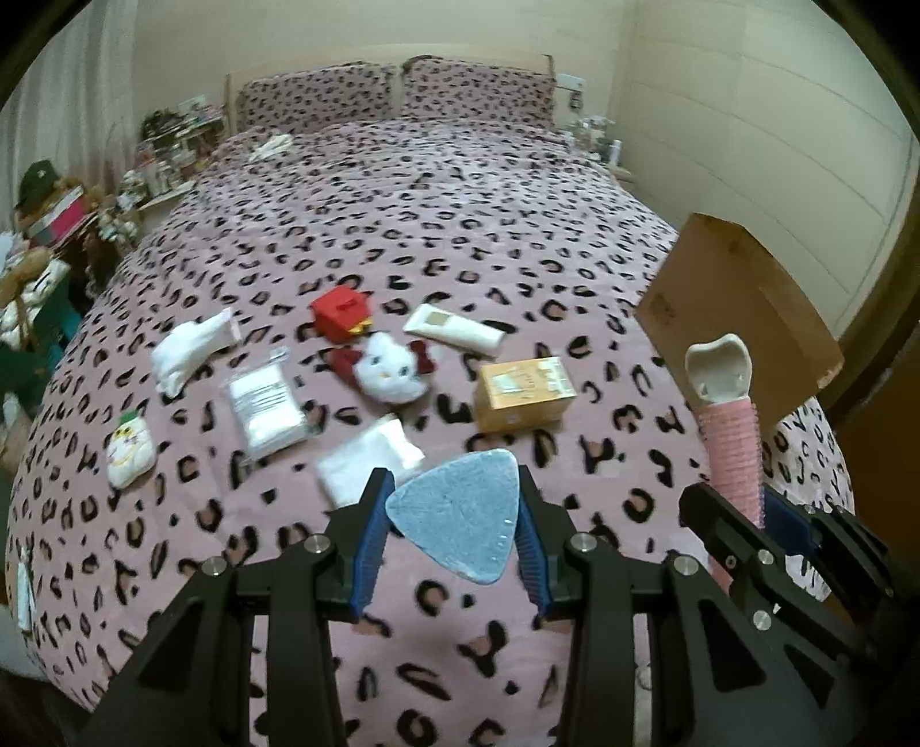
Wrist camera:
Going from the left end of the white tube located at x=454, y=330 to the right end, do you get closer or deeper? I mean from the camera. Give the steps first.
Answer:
Ends: right x=500, y=347; left x=407, y=313
Axis, left to right (right, down, forward): [0.87, 0.36, -0.33]
Result: Closer
